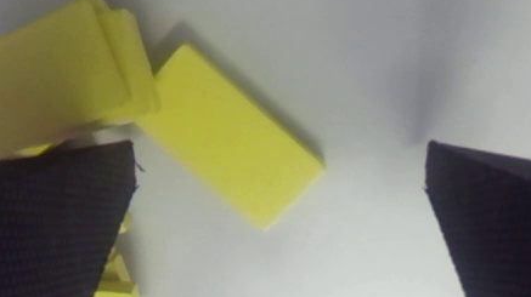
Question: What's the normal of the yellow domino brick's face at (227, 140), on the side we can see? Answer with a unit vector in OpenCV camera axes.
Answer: x=-0.03, y=0.26, z=-0.97

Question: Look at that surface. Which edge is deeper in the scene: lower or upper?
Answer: The lower edge

